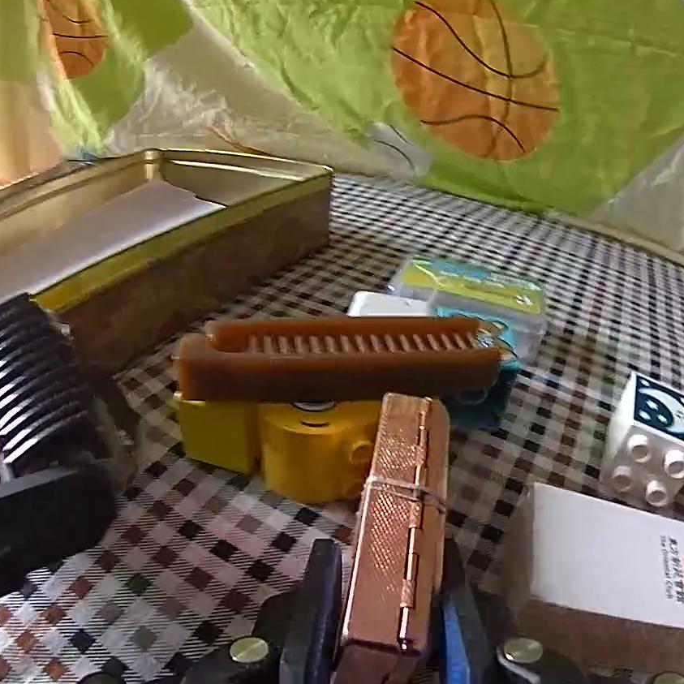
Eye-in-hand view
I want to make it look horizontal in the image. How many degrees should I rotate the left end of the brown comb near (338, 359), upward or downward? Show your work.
Ends: left (174, 365); right (502, 358)
Result: Turn it upward by 1 degree

